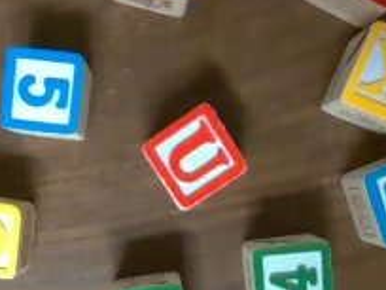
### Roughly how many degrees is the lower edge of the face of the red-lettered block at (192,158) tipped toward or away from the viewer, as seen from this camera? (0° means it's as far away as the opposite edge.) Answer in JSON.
{"direction": "toward", "degrees": 2}

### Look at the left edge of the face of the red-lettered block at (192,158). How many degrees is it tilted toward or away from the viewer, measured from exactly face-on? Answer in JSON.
{"direction": "toward", "degrees": 3}

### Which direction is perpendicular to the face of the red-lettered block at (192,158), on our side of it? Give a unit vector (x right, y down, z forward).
(0.05, -0.05, -1.00)

